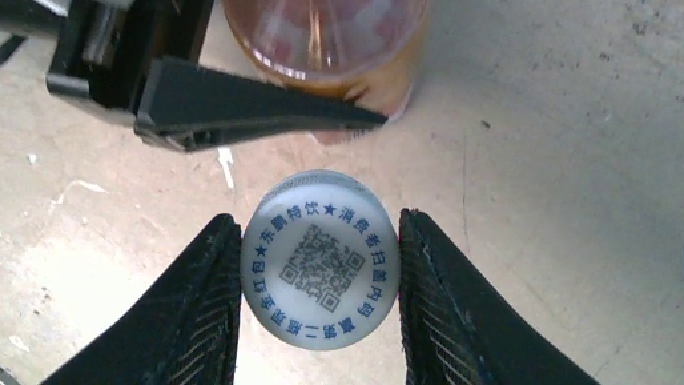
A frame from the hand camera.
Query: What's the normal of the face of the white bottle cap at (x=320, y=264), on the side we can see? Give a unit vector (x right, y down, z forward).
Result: [0.08, 0.21, -0.98]
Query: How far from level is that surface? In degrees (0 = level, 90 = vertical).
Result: 15 degrees.
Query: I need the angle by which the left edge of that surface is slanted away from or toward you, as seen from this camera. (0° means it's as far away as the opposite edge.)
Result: 2 degrees toward me.
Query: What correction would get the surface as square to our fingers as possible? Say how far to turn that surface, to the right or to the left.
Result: Turn it 3 degrees to the left.
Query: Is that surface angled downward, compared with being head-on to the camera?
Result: Yep.
